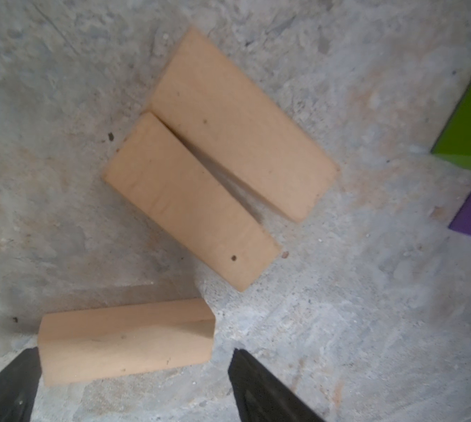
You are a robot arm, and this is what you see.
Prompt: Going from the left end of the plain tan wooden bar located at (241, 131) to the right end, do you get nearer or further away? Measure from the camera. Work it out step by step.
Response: Ends: right (324, 202); left (165, 66)
Axis, left to right (right, down, forward): (0.66, 0.47, 0.59)
Result: Further away

